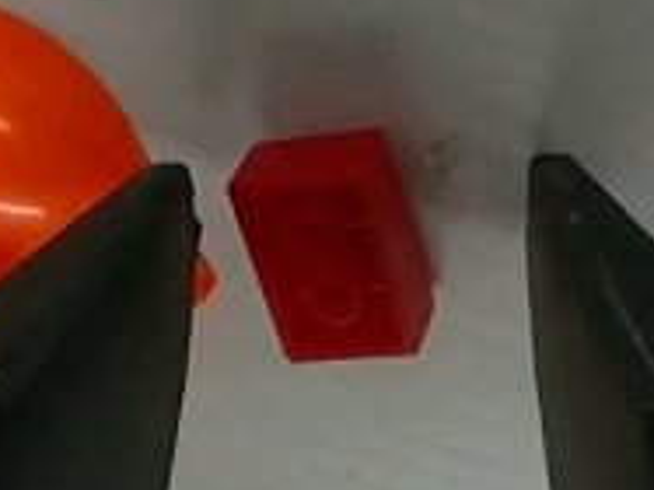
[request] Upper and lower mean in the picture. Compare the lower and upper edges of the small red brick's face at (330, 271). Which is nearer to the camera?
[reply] the upper edge
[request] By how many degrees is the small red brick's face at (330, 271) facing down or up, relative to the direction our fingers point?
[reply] up by 25 degrees
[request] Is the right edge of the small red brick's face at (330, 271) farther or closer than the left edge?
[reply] closer
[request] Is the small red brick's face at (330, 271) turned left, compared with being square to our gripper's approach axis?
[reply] yes
